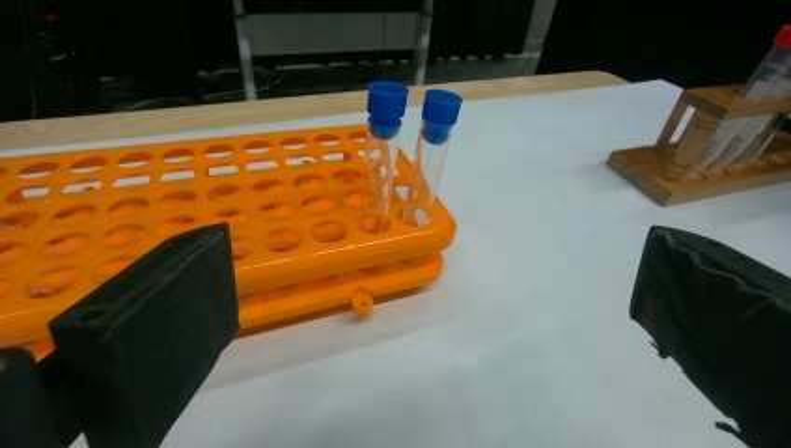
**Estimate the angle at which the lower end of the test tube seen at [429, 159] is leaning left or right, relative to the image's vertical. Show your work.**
Ends: lower [414, 224]; upper [444, 90]
Result: 13° left

